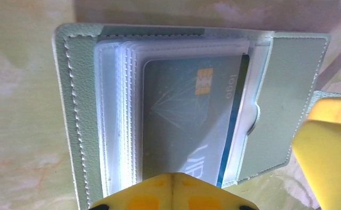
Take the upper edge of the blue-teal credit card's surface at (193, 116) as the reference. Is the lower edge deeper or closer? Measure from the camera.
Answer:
Deeper.
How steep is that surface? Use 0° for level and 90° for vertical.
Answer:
1°.
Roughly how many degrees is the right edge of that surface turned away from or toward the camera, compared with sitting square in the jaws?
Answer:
Away by 33°.
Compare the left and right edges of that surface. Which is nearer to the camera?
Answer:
Left.
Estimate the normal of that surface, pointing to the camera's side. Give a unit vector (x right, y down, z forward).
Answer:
x=0.52, y=0.36, z=-0.77
